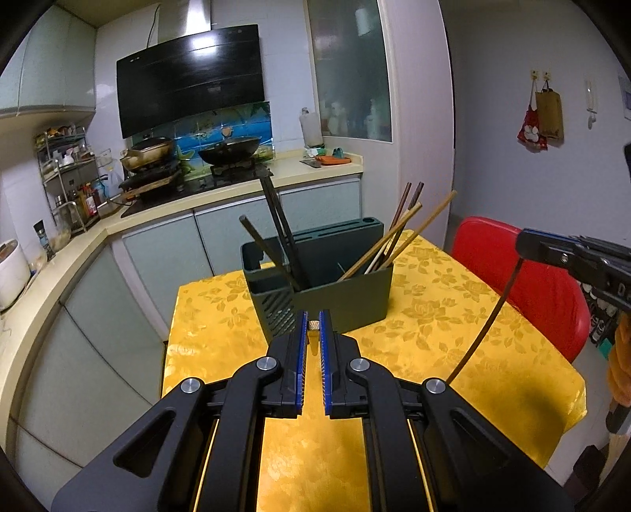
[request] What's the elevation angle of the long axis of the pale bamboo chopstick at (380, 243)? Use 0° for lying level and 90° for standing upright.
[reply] 50 degrees
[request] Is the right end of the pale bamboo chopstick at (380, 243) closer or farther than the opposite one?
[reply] closer
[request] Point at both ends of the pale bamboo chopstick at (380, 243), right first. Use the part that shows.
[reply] (420, 203) and (338, 283)
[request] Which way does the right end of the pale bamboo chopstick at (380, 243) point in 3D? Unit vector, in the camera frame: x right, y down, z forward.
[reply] (0.57, -0.64, -0.51)
